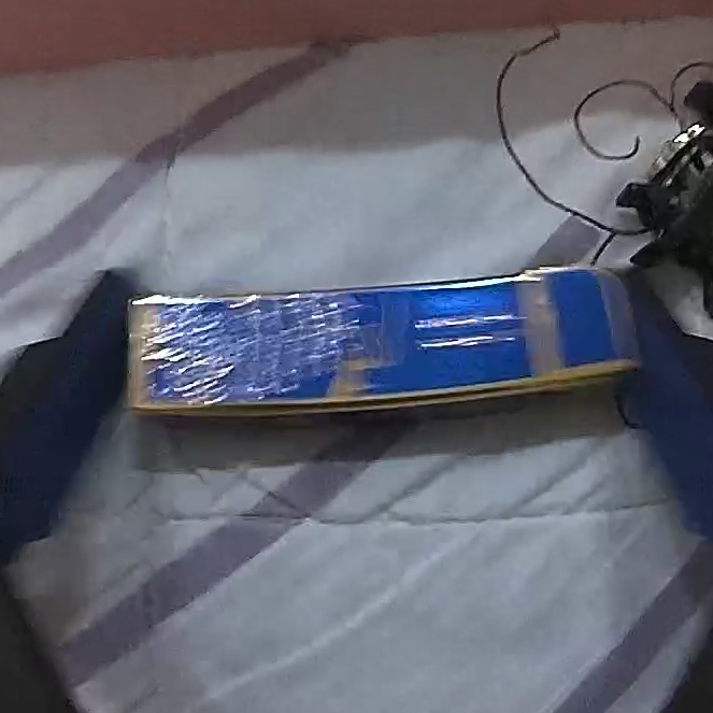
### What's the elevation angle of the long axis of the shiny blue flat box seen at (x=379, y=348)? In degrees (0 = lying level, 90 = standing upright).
1 deg

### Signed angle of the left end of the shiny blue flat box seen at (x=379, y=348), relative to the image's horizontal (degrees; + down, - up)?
5

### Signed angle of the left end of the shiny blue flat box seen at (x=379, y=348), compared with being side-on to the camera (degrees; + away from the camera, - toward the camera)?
-4

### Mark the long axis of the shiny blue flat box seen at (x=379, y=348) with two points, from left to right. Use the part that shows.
(x=123, y=357) and (x=633, y=314)

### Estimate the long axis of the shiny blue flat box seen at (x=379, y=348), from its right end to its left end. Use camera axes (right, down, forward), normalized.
x=-1.00, y=0.08, z=-0.02

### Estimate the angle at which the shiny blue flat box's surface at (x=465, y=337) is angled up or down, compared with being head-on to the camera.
up by 17 deg

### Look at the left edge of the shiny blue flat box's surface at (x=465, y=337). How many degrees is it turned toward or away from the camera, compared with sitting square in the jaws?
toward by 2 deg

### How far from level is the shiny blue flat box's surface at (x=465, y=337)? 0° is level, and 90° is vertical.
3 deg

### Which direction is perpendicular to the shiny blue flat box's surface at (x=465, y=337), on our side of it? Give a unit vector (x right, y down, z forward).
x=0.03, y=-0.27, z=-0.96

